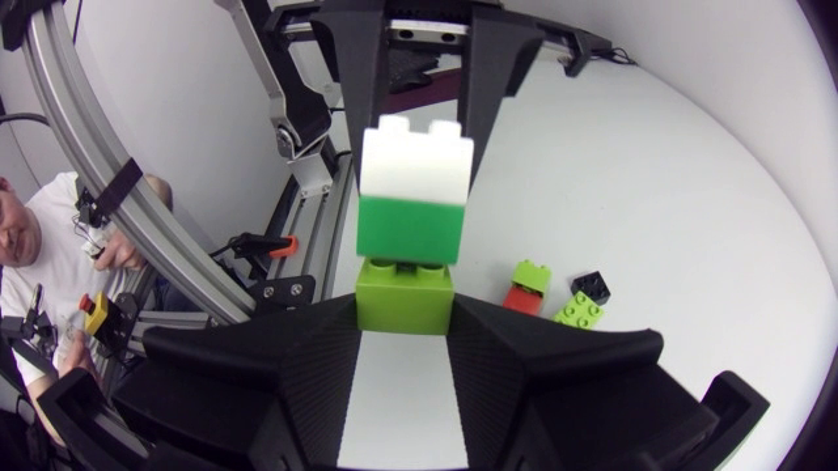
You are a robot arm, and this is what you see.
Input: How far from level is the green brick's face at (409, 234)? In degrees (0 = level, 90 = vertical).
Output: 60 degrees
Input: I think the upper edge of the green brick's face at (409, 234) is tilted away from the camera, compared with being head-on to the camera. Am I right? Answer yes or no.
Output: No
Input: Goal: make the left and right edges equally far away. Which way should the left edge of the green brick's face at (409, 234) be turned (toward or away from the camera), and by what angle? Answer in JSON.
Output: {"turn": "none", "degrees": 0}
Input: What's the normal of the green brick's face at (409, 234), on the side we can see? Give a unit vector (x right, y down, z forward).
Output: (0.03, 0.29, -0.96)
